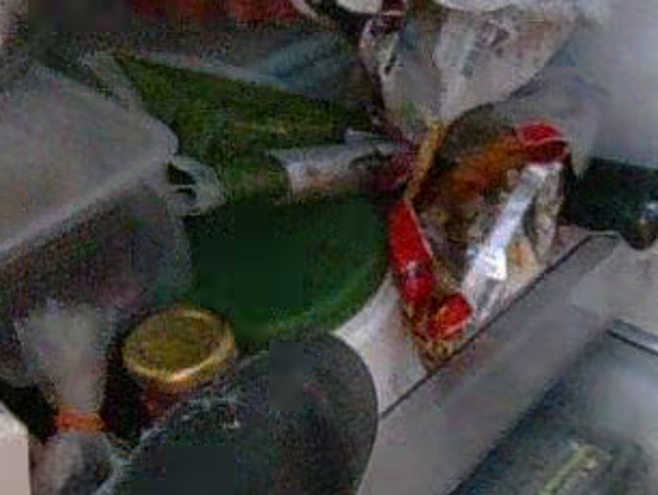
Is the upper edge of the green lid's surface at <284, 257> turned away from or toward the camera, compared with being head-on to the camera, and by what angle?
37° away
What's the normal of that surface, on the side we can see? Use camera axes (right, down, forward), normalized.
[0.03, -0.62, -0.79]
